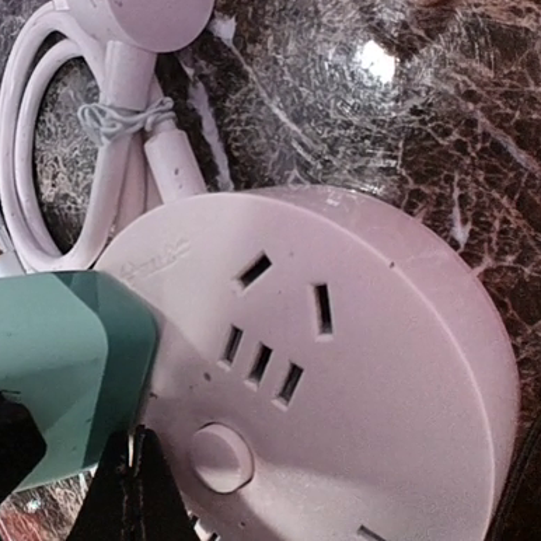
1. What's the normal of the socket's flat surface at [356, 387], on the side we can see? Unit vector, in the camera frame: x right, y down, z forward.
x=-0.55, y=0.09, z=-0.83
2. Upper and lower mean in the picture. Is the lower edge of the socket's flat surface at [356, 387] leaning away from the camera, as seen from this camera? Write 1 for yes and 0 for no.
1
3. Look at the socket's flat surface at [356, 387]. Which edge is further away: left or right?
Left.
